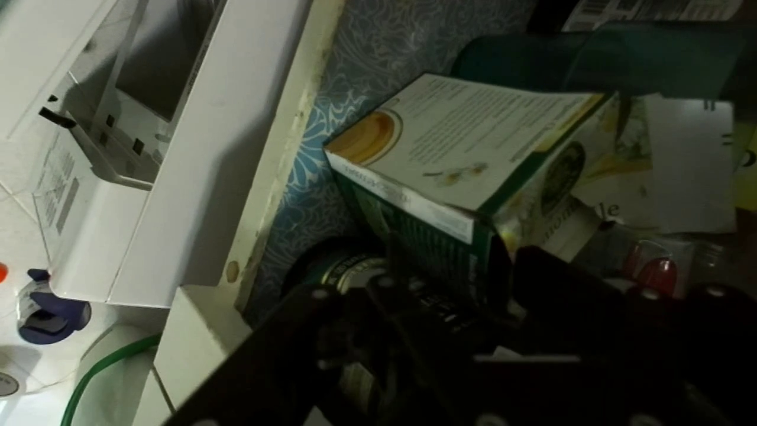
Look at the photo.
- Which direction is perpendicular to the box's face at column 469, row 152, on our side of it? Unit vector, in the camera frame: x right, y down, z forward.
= (-0.33, -0.70, -0.63)
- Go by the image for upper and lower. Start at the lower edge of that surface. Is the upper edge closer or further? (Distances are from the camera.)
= Further
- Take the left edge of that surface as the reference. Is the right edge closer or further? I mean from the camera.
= Closer
